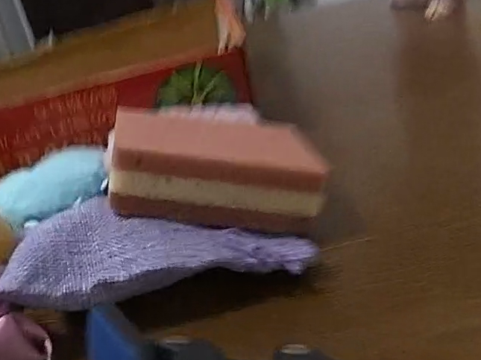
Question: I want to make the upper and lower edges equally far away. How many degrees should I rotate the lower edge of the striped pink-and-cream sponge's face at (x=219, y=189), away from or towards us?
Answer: turn it towards us by 11 degrees

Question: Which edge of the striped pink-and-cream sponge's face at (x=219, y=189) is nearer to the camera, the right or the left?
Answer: left

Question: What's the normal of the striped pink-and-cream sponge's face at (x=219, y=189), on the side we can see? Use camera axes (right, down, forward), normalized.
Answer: [0.18, 0.17, -0.97]

